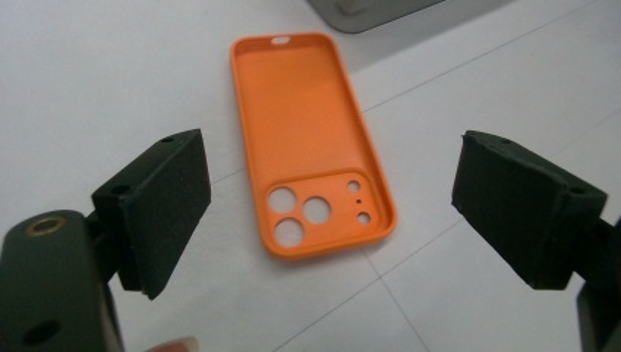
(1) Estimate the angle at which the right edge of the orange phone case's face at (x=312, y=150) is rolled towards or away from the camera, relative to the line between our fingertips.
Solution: 6° away
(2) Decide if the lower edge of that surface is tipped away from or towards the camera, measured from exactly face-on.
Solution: towards
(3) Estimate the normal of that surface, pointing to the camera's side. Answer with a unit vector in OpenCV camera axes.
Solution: (0.11, -0.41, -0.91)
